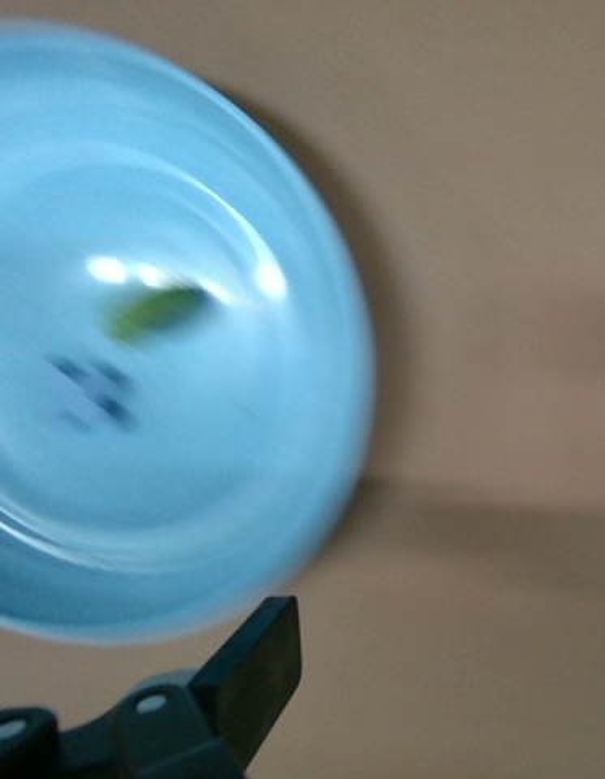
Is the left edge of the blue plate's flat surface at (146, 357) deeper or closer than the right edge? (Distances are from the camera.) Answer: Deeper.
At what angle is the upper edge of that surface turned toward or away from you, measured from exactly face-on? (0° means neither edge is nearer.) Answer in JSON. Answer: {"direction": "toward", "degrees": 7}
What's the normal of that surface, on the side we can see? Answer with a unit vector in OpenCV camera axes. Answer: x=-0.34, y=0.15, z=-0.93
